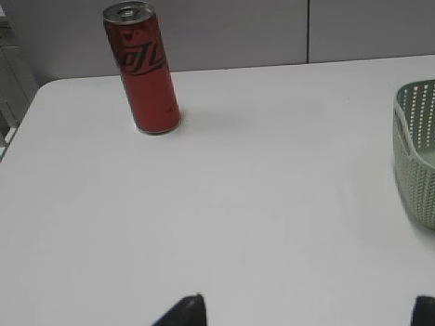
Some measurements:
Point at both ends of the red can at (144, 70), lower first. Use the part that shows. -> (161, 132) and (126, 1)
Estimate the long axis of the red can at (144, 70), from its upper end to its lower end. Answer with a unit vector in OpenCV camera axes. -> (0.12, 0.77, 0.63)
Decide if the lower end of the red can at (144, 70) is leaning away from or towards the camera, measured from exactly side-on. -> away
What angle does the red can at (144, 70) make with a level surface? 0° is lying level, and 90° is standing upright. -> 88°
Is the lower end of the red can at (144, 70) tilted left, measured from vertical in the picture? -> no
